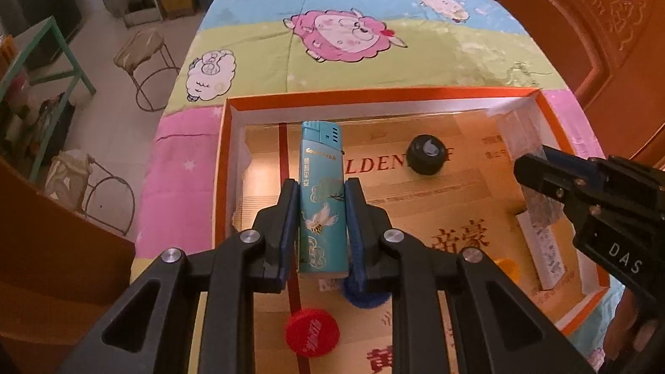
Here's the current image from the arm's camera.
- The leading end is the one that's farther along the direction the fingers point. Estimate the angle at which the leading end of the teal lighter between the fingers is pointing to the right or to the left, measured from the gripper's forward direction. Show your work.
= Ends: upper x=320, y=120; lower x=324, y=279
Axis, lower to upper (right, down, forward): [-0.04, -0.91, 0.41]
Fingers: [-0.04, -0.50, 0.86]
Result: Left by 1°
